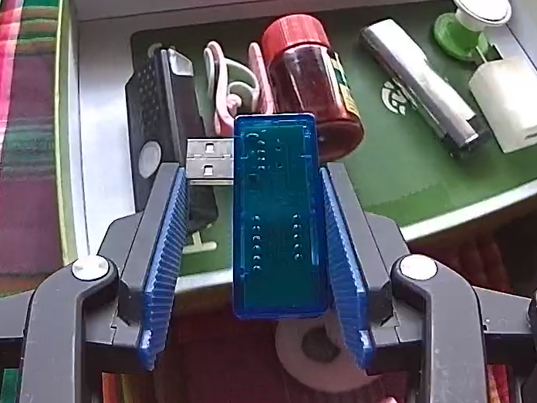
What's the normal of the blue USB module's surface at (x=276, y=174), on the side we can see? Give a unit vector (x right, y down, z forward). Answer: [0.01, -0.38, -0.93]
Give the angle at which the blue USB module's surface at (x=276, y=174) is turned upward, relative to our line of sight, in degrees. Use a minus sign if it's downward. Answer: 25
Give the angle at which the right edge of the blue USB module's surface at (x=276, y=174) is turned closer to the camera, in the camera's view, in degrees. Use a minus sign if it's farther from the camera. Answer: -1
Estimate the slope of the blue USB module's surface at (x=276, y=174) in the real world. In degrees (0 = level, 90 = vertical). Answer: 7 degrees
